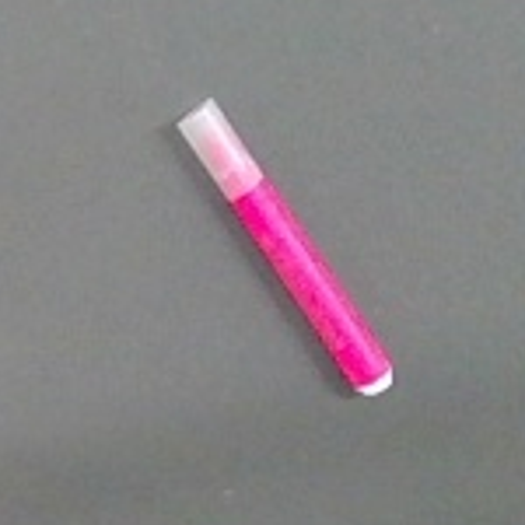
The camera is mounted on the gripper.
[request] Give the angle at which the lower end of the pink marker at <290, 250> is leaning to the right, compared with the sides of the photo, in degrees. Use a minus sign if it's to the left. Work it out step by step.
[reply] Ends: lower <383, 389>; upper <196, 111>
Result: 34
